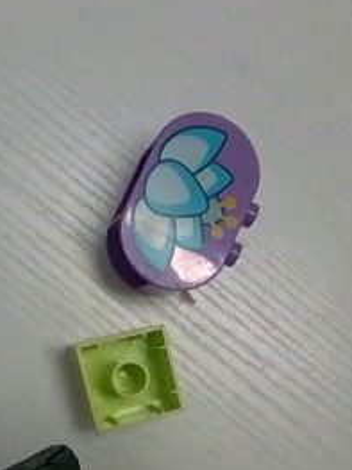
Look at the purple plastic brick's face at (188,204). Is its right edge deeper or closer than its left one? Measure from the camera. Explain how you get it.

Normal (right, down, forward): (0.21, -0.16, -0.97)
Result: deeper

